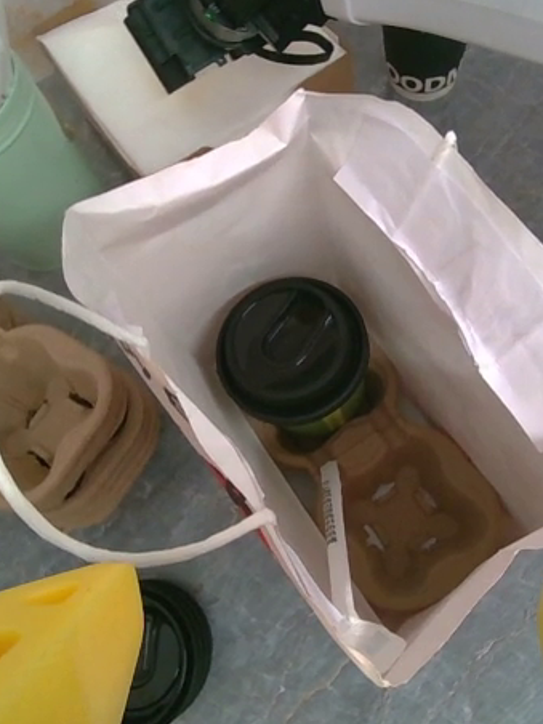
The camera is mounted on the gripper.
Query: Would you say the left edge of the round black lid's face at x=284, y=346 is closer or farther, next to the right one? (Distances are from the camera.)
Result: Farther
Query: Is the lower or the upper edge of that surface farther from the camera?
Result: The upper edge
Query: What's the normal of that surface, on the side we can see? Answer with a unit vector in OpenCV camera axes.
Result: [-0.30, -0.29, -0.91]
